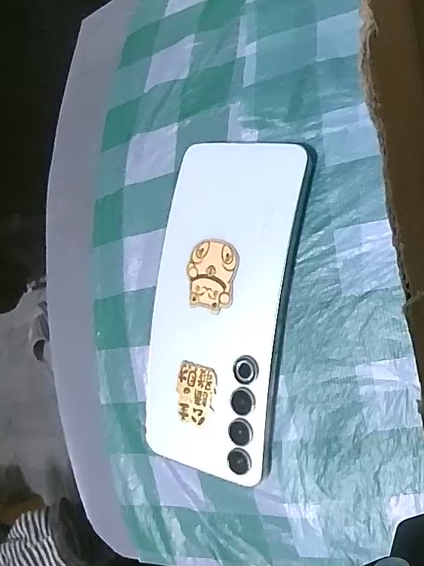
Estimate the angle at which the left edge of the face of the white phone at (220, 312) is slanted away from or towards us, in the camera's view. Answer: 33 degrees away from us.
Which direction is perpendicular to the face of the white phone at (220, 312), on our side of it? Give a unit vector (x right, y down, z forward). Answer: [-0.56, -0.07, -0.82]
